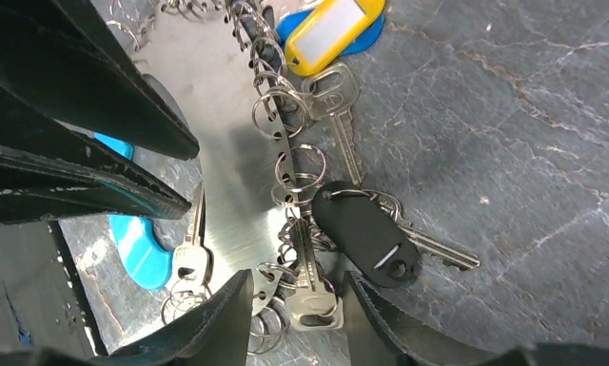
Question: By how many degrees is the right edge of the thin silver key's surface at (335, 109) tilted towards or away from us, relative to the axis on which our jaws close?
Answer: 26 degrees towards

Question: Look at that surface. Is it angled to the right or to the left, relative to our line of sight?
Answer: left

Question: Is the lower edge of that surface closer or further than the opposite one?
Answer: closer

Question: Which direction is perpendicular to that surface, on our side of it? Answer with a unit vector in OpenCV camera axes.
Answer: [-0.43, -0.12, -0.89]

